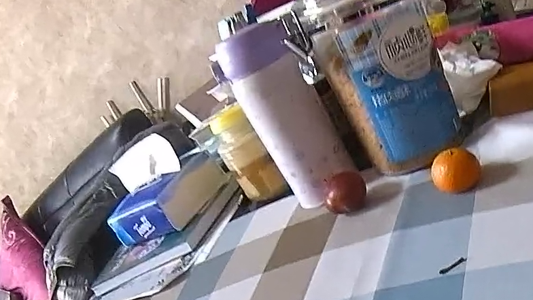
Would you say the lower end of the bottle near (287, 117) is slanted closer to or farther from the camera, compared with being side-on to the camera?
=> farther
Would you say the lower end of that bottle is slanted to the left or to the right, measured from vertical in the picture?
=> right
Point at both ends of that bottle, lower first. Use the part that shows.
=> (333, 211) and (245, 26)
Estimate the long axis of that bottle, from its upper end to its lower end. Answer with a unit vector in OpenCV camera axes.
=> (0.47, 0.85, 0.25)
